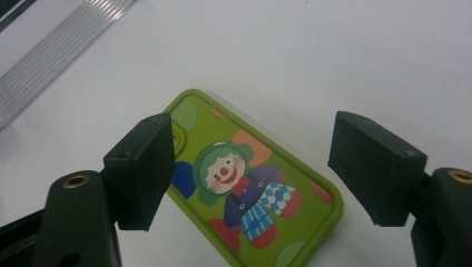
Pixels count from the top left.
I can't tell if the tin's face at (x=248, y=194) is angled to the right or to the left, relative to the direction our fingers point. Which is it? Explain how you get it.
Normal (right, down, forward): (-0.29, -0.40, -0.87)
Fingers: (-0.01, -0.31, 0.95)
Result: To the left.
